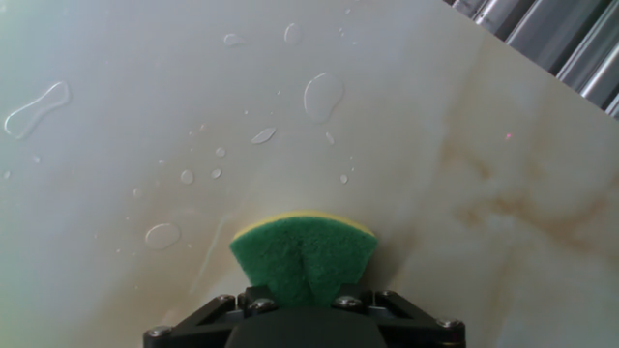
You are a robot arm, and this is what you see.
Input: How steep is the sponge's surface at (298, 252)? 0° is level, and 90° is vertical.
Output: 21 degrees.
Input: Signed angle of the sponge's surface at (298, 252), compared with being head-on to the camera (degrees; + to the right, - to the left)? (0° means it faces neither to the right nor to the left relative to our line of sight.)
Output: 3
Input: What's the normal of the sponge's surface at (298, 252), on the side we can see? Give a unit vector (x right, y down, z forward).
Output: (0.07, -0.30, -0.95)
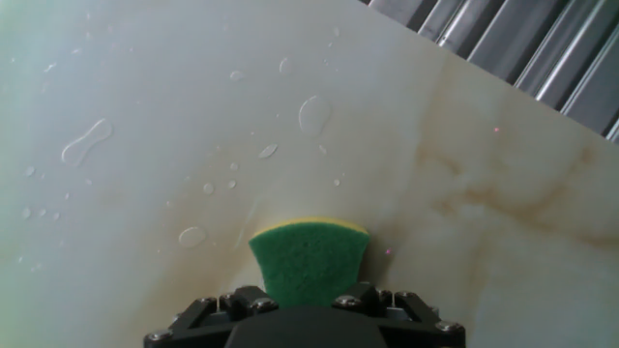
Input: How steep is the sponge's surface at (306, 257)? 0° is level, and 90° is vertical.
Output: 4 degrees.
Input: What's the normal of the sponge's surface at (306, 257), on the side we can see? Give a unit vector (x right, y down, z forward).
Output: (0.05, 0.02, -1.00)
